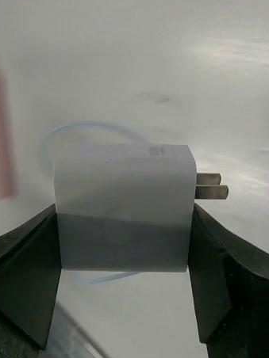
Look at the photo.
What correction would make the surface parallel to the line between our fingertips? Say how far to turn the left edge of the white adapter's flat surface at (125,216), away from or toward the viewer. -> 0 degrees
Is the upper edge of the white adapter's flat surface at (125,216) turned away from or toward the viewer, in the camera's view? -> toward
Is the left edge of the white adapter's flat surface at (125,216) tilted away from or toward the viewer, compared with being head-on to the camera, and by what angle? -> away by 3 degrees
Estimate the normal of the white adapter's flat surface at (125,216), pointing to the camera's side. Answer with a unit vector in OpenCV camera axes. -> (-0.02, 0.36, -0.93)
